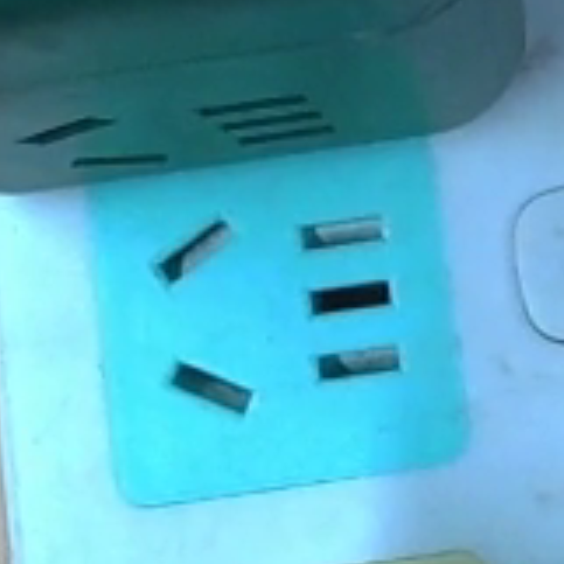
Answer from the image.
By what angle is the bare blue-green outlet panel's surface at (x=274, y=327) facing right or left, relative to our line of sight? Left by 11 deg.
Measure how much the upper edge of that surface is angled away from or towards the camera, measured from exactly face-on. Away from the camera by 2 deg.
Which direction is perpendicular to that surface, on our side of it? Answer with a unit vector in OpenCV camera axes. x=-0.19, y=-0.06, z=-0.98
